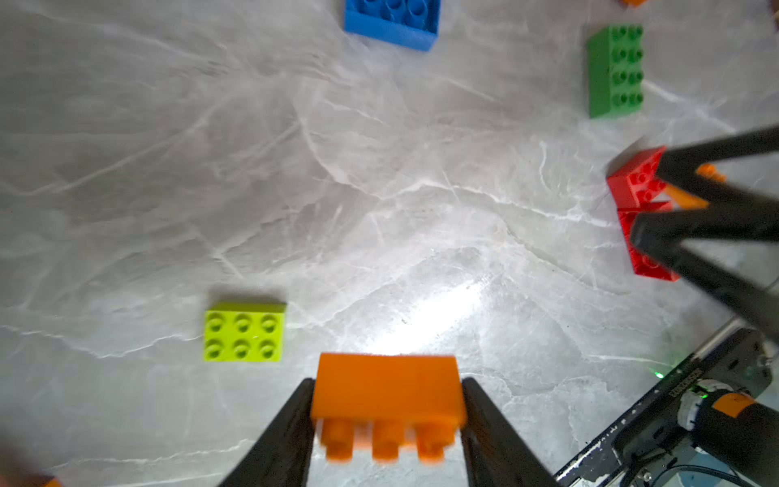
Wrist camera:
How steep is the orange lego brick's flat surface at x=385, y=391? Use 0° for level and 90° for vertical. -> 54°
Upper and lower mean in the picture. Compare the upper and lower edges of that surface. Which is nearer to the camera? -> the lower edge
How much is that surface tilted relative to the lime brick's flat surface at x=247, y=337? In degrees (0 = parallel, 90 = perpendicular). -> 51°
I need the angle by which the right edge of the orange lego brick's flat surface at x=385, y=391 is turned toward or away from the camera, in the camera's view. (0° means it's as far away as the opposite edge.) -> 3° away from the camera
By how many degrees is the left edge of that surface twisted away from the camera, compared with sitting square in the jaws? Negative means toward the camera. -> -3
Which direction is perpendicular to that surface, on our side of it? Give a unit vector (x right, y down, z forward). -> [0.06, -0.75, -0.66]
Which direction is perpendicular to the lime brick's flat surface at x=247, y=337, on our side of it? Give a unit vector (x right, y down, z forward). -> [0.22, 0.04, -0.97]
